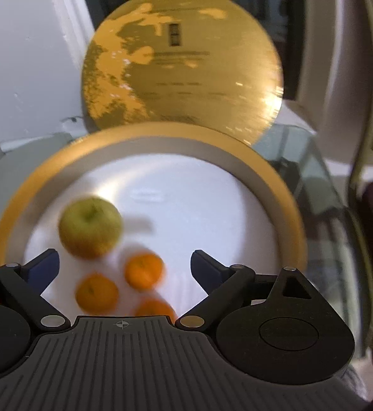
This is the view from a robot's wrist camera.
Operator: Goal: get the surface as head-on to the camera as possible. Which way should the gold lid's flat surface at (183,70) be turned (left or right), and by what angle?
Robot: Turn it right by 7°.
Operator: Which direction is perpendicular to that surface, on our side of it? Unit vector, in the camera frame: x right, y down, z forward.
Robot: (-0.11, 0.25, -0.96)
